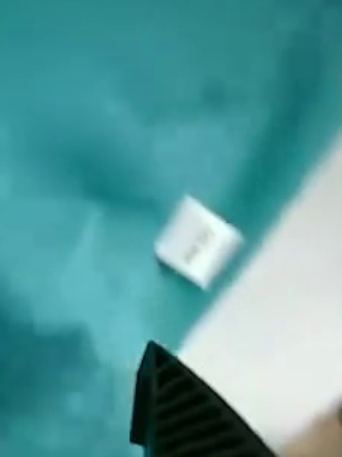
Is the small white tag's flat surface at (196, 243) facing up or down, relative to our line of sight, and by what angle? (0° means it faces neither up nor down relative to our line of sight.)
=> down by 29 deg
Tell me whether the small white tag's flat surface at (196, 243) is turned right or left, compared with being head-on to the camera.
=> right
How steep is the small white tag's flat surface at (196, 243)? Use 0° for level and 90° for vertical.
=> 1 deg
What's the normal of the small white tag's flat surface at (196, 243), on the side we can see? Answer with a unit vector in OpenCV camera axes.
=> x=0.34, y=0.44, z=-0.83
